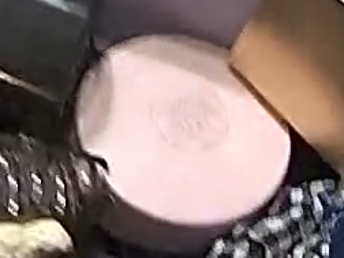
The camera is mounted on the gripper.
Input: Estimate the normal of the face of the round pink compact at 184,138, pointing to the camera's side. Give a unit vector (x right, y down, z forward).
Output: (0.25, -0.50, -0.83)
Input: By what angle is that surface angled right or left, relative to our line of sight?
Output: 18° right.
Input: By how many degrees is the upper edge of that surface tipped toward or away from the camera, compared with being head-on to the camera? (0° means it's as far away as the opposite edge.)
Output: 31° away.
